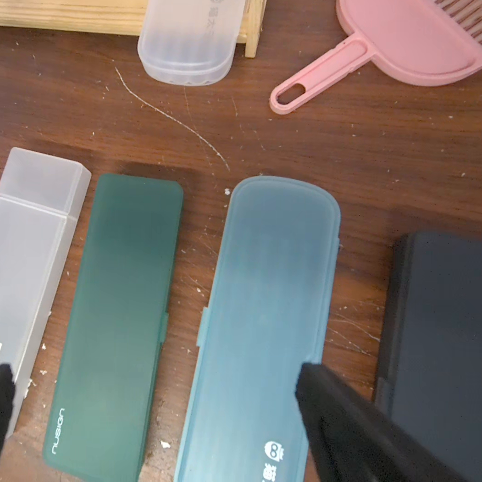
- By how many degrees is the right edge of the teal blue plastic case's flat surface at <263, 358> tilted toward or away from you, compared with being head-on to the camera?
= Away by 7°
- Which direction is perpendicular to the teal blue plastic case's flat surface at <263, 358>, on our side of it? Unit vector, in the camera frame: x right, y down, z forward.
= [0.07, -0.16, -0.98]
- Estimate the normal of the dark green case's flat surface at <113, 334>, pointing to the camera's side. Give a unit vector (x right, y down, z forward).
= [0.10, -0.14, -0.98]
